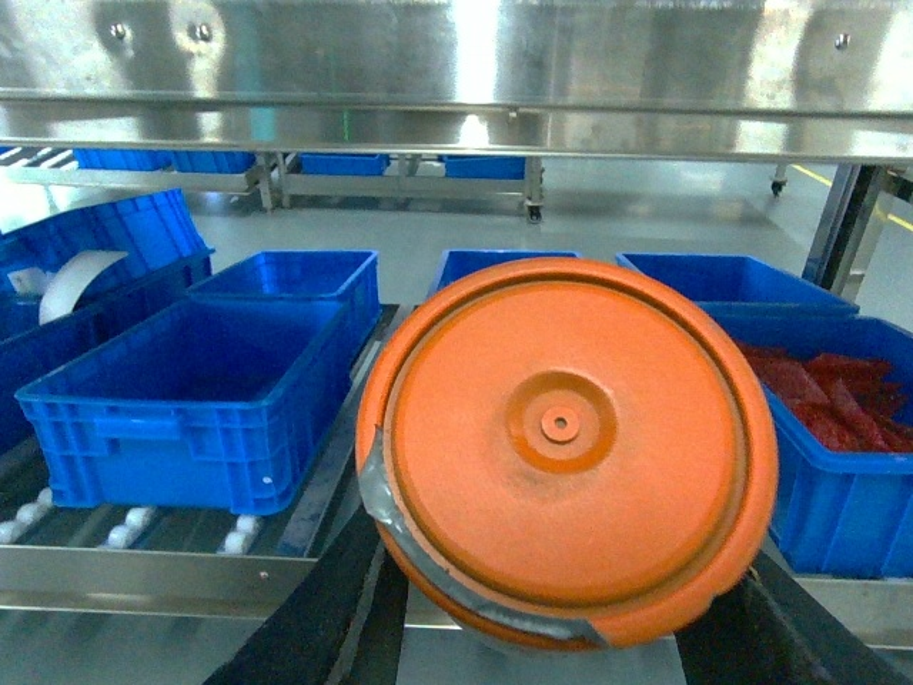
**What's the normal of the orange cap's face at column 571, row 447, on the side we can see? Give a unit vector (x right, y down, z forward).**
x=-0.06, y=-0.23, z=-0.97

